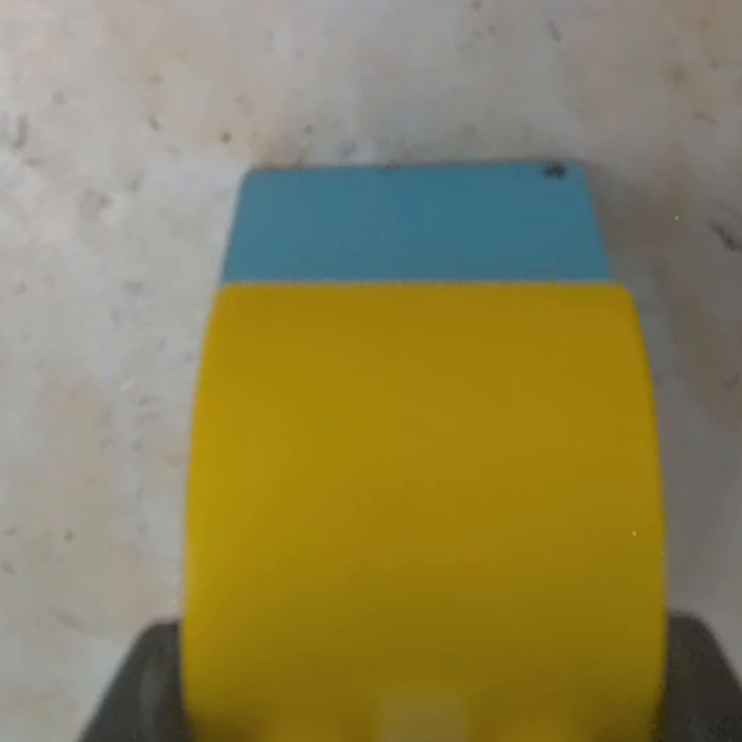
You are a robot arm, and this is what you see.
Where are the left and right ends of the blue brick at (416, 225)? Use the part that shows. (220, 226) and (611, 223)
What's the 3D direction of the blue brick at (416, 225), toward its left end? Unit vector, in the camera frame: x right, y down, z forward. [-1.00, 0.00, 0.02]
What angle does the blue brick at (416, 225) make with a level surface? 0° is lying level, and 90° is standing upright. 1°
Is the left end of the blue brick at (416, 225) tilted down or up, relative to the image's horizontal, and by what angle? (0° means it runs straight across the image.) 1° down
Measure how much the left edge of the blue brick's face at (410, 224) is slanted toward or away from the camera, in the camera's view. 0°
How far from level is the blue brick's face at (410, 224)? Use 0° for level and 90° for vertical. 88°
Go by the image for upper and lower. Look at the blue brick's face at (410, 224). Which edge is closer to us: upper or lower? lower
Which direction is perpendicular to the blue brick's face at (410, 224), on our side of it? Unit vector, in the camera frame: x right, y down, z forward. [-0.02, -0.81, -0.58]
